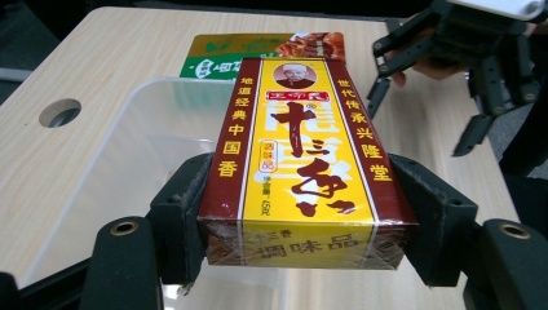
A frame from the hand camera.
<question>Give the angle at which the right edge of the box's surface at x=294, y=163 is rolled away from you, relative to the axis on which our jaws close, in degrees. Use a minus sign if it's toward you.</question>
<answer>2</answer>
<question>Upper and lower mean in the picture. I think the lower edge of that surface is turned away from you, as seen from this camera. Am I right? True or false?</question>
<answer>False</answer>
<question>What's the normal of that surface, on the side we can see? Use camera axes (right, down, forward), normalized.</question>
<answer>(0.03, -0.75, -0.66)</answer>
